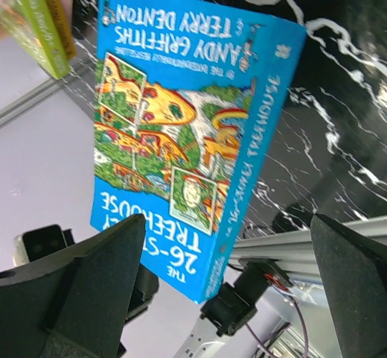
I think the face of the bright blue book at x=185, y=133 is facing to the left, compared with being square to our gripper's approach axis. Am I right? Yes
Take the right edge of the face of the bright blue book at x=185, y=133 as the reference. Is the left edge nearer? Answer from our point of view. No
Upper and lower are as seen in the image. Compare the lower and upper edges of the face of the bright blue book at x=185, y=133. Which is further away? The lower edge
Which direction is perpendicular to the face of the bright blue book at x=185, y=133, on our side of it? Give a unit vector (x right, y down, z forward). (-0.62, 0.24, -0.74)
